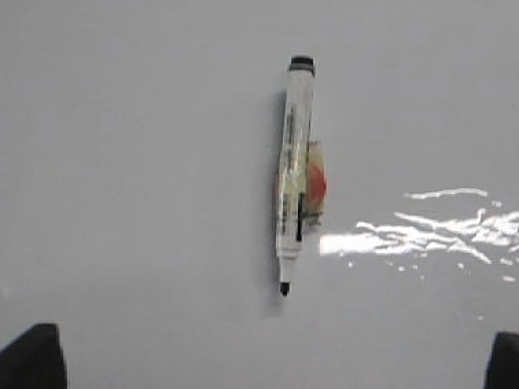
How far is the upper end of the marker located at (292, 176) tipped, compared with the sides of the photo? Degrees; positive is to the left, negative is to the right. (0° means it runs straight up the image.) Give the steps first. Ends: upper (302, 56); lower (283, 294)
Result: -5
